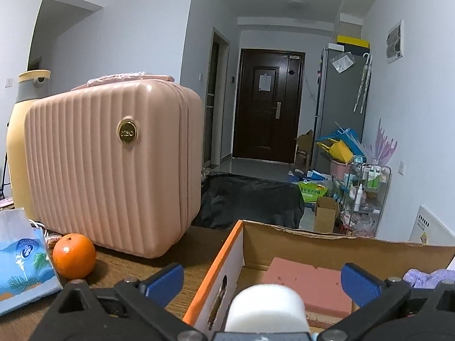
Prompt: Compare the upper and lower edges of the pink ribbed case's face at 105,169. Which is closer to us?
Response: The upper edge

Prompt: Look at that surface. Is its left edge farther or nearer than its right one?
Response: Farther

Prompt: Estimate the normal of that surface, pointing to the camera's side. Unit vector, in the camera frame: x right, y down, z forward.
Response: (-0.23, 0.23, -0.95)

